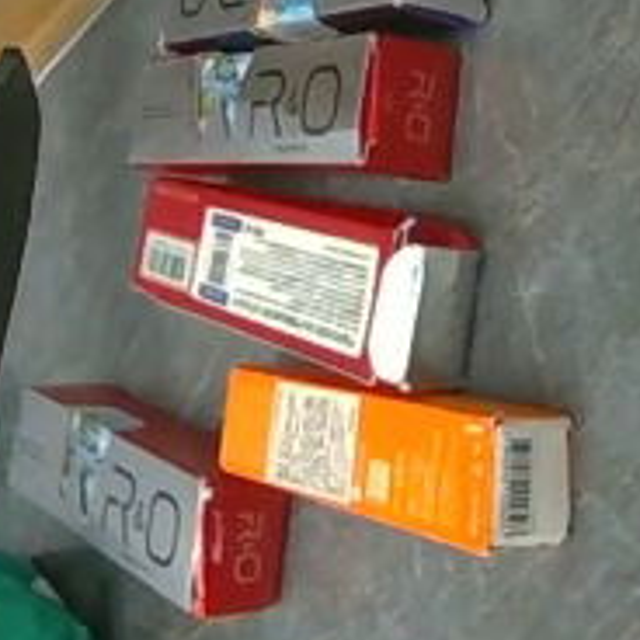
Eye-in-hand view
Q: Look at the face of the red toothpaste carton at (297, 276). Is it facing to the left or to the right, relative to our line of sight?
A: left
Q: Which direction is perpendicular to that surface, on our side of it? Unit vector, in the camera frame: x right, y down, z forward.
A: (-0.83, -0.06, -0.56)
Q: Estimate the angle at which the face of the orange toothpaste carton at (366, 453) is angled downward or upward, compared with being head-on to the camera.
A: up by 1°
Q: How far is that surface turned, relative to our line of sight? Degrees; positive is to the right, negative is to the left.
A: -55
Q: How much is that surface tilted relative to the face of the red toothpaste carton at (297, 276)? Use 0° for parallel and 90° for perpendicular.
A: 1°
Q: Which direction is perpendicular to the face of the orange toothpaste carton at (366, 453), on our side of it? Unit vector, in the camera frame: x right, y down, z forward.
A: (-0.83, -0.07, -0.55)
